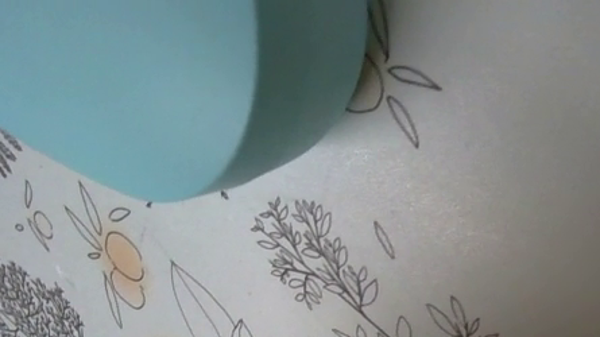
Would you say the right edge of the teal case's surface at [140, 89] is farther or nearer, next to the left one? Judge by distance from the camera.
nearer
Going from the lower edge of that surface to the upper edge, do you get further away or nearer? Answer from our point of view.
nearer
